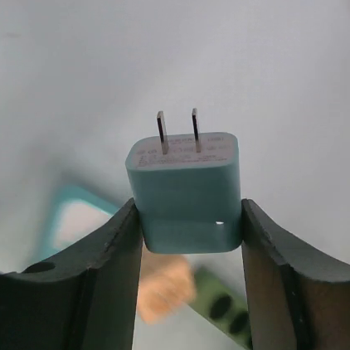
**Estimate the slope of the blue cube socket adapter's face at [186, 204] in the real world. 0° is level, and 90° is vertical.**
36°

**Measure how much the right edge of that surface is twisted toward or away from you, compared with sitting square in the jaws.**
2° toward me

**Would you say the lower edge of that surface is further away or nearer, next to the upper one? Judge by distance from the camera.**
Further away

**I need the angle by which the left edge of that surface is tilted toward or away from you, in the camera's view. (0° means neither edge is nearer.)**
5° away from me

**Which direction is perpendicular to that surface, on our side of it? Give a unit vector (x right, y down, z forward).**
(-0.10, 0.47, -0.88)

